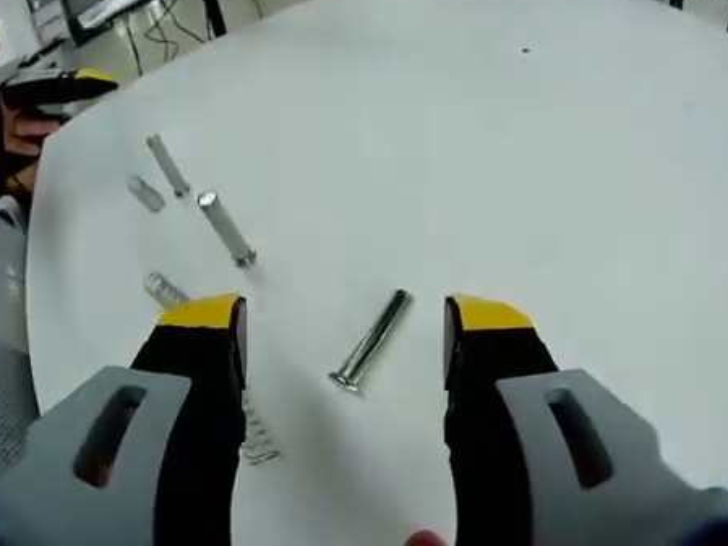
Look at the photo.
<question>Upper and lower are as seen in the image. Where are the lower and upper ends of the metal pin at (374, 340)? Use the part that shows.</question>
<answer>(339, 386) and (406, 291)</answer>
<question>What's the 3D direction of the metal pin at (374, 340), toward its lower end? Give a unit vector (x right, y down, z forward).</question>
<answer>x=-0.54, y=0.78, z=-0.31</answer>
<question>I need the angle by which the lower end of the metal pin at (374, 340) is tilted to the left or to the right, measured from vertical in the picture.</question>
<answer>35° left</answer>
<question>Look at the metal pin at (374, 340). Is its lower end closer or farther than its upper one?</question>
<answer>closer</answer>
